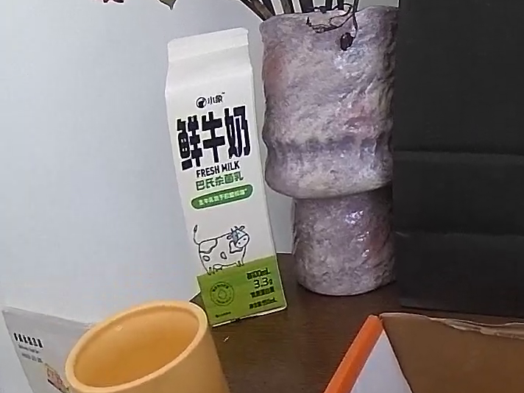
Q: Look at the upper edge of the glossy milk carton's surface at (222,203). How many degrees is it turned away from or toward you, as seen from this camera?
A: 14 degrees toward
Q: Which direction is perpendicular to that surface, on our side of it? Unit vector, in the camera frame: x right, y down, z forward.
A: x=0.06, y=0.23, z=-0.97
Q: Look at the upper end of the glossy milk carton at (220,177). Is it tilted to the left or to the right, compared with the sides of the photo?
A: left
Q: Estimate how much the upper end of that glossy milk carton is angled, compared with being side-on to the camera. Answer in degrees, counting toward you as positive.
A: 10
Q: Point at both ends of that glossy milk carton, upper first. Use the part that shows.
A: (206,33) and (251,320)
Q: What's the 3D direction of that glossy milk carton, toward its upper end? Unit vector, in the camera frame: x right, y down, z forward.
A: x=-0.19, y=-0.96, z=-0.21
